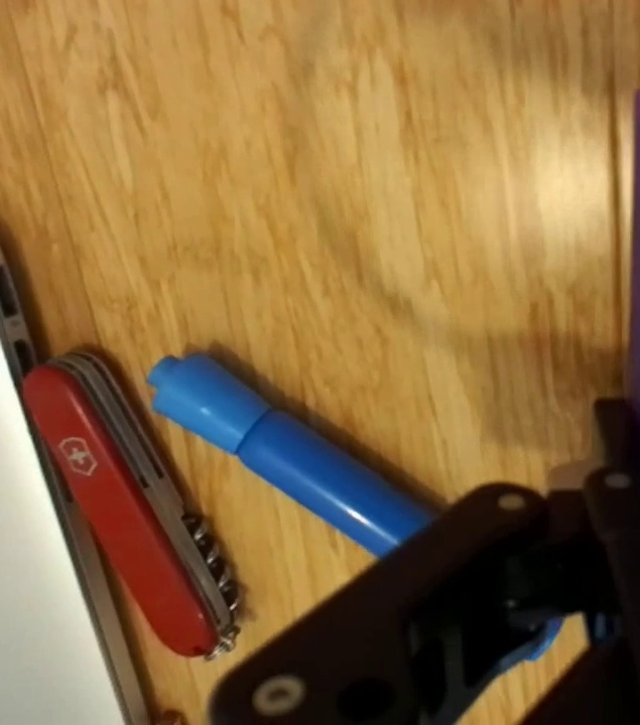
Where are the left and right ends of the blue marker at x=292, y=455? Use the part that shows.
x=156, y=364 and x=417, y=541
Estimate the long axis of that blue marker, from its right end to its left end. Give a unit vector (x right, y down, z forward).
x=-0.80, y=-0.56, z=0.21
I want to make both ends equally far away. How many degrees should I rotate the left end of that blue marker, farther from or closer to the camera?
turn it 10 degrees closer to the camera
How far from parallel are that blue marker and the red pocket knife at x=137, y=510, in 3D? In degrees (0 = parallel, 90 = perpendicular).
35 degrees
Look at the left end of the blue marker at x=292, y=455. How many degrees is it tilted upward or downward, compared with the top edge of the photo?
34 degrees up
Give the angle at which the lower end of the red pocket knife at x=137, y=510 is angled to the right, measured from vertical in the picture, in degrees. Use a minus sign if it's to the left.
30
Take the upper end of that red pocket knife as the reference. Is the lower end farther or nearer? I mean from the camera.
farther
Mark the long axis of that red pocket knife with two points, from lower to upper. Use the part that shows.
x=219, y=656 and x=51, y=360
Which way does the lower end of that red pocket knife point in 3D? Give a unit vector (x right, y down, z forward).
x=0.41, y=0.90, z=0.11
